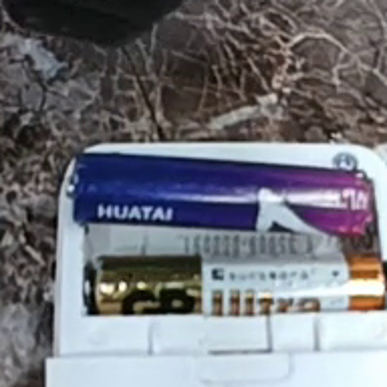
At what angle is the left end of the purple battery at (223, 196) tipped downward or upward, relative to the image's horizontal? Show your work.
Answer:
Ends: left (71, 187); right (374, 207)
Result: 4° up.
